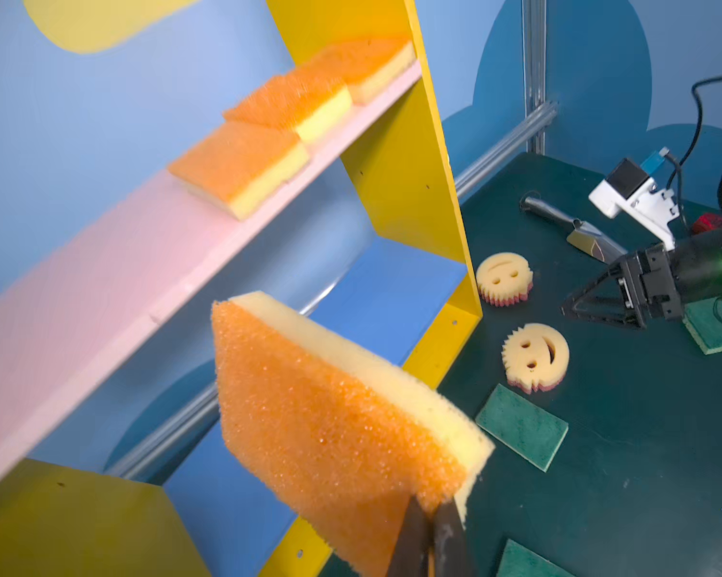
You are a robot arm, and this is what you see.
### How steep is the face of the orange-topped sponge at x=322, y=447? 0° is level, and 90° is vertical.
45 degrees

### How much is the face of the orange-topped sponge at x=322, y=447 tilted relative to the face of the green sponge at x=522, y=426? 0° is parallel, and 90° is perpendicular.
44 degrees

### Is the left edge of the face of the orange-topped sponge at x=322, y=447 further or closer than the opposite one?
further

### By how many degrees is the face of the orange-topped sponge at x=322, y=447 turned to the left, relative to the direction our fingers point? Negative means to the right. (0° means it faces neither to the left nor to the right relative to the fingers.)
34

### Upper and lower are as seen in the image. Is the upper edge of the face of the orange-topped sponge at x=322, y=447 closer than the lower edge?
yep

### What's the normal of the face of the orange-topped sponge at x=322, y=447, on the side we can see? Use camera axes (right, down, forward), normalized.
x=-0.69, y=0.10, z=-0.71

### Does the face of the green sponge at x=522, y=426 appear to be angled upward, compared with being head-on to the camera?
yep

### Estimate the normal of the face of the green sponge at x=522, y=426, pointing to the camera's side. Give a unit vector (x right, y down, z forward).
x=-0.42, y=-0.60, z=-0.68

